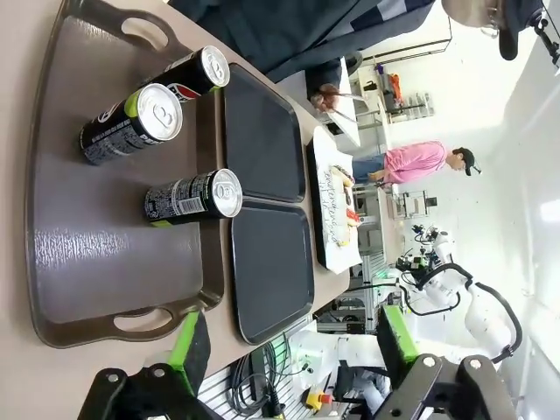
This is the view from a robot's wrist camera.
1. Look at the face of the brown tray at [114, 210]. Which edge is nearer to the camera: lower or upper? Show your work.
Normal (right, down, forward): x=0.88, y=-0.12, z=-0.45
Result: lower
